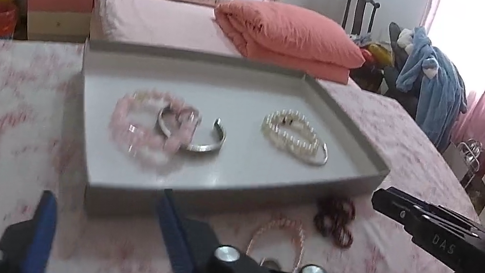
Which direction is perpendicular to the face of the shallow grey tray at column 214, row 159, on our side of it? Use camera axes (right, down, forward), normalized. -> (0.39, -0.73, -0.56)
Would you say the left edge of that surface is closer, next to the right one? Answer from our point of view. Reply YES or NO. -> YES
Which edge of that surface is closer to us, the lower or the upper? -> lower
